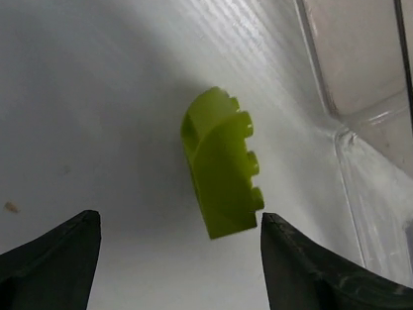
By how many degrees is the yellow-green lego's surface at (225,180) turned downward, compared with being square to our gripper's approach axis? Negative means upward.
-25

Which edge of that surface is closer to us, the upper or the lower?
The upper edge.

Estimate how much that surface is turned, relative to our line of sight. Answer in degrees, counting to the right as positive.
13

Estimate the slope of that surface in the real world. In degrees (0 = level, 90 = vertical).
4°.

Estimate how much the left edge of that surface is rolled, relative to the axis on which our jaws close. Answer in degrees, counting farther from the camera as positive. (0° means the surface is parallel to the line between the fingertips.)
-8

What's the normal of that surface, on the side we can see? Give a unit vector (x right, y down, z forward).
(0.15, 0.37, -0.91)

